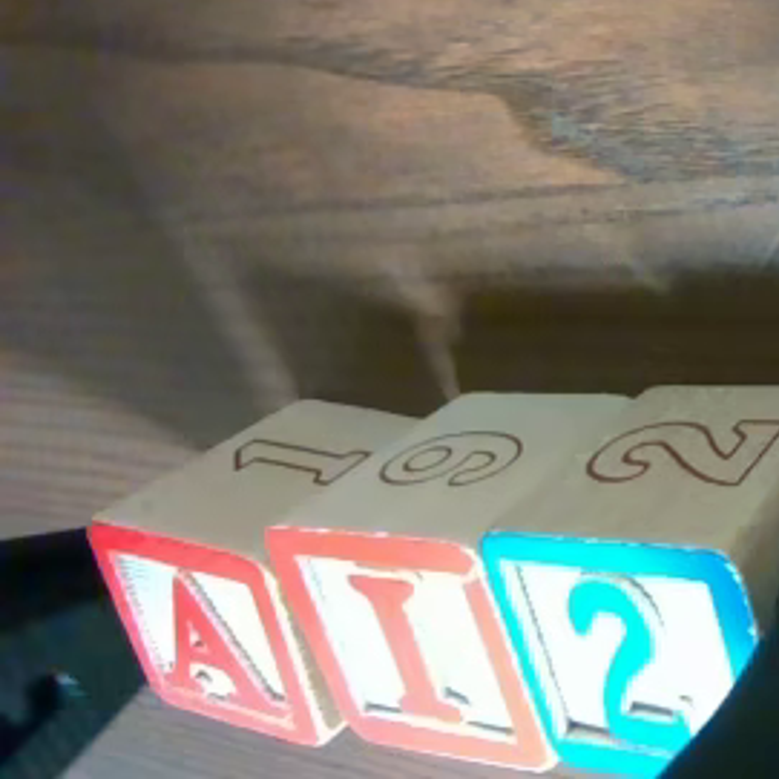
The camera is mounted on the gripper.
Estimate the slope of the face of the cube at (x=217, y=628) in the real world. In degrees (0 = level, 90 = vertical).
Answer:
2°
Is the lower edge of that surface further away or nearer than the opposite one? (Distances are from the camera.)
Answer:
Further away
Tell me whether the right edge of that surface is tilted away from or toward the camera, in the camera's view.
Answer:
Toward the camera
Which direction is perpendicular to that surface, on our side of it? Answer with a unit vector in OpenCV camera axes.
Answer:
(-0.70, 0.42, -0.58)
